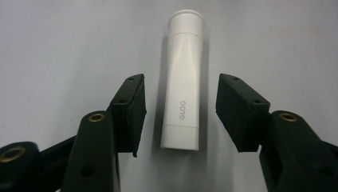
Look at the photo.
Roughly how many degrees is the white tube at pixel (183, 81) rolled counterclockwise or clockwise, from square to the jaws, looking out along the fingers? CW by 4 deg.
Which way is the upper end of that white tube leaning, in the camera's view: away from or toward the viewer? Away.
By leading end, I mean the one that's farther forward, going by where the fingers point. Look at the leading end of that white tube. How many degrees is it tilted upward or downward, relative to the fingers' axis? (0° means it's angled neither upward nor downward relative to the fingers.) Up by 52 deg.
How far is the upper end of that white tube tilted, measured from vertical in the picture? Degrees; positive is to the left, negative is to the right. -2
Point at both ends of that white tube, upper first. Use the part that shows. (186, 9) and (181, 149)
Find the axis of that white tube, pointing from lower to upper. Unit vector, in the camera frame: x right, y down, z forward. (0.06, -0.94, 0.34)
